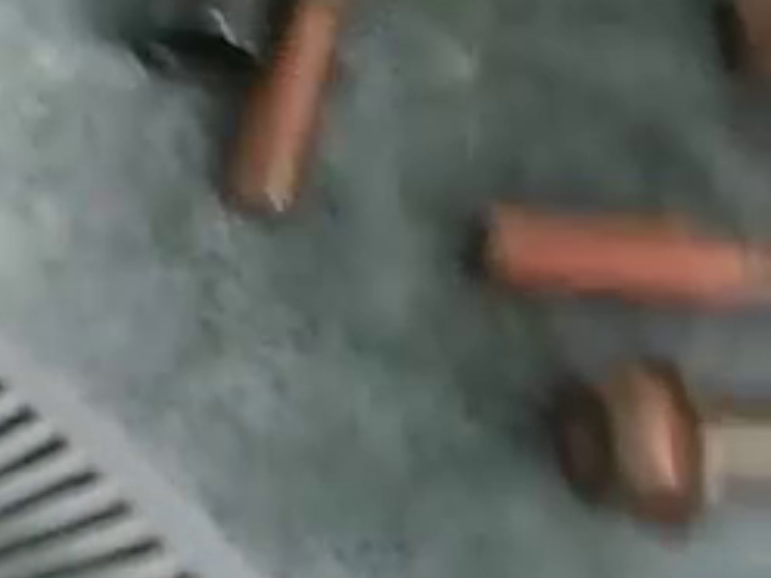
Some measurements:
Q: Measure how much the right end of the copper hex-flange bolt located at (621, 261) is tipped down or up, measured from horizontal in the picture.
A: 4 degrees down.
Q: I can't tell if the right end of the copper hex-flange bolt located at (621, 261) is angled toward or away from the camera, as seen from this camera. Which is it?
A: Away from the camera.
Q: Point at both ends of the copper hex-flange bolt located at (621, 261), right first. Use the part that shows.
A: (770, 272) and (482, 250)
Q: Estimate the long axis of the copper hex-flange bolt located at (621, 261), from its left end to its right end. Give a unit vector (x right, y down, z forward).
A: (0.97, 0.05, 0.26)
